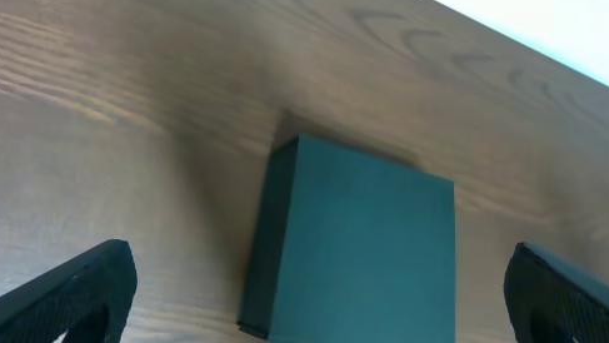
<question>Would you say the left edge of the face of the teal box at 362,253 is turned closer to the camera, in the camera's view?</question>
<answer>yes</answer>
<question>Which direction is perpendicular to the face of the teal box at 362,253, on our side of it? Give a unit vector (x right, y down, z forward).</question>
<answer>[0.43, -0.21, -0.88]</answer>
